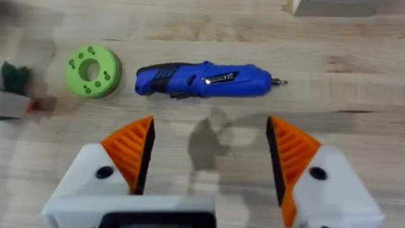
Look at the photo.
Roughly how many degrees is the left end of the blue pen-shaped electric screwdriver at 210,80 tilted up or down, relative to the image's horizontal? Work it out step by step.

Ends: left 134,78; right 286,83
Result: Up by 2°

